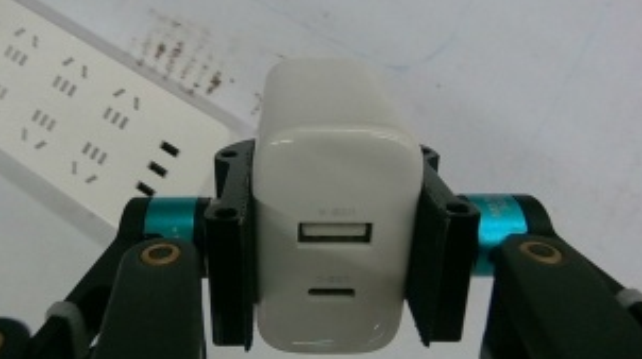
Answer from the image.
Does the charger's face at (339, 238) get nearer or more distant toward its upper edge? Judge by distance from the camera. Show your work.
Normal (right, down, forward): x=0.10, y=0.41, z=-0.90
Result: nearer

